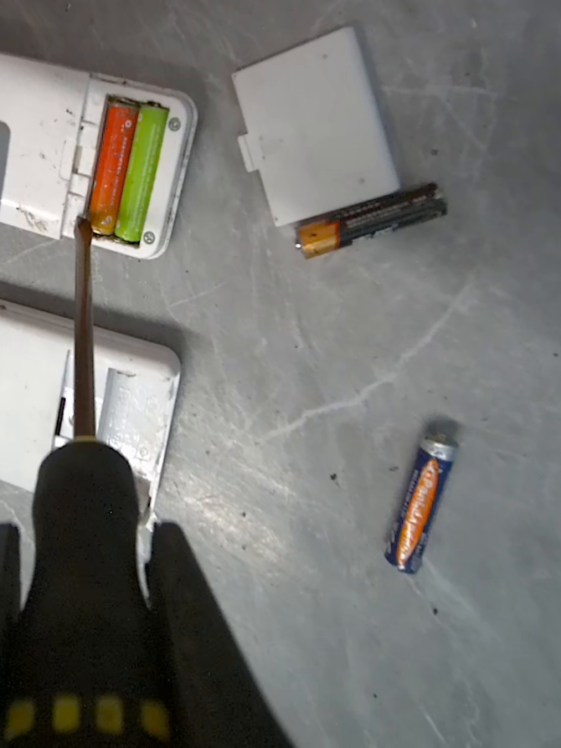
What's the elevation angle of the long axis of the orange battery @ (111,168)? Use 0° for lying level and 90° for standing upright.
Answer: 2 deg
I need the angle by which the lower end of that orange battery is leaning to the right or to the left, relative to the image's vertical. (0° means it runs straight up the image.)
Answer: 10 deg to the left
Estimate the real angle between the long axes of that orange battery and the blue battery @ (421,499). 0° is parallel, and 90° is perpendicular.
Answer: 4 deg
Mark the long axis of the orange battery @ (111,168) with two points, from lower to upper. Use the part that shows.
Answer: (100,234) and (123,101)
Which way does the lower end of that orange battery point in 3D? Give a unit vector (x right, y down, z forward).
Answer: [-0.27, 0.91, 0.33]
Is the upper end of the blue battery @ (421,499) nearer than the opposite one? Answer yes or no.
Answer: Yes
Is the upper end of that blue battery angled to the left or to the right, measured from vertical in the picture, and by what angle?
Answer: 18 deg to the right
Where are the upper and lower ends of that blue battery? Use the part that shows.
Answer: (443,432) and (398,569)
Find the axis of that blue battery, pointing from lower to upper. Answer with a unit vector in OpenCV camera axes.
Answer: [0.30, -0.92, -0.27]
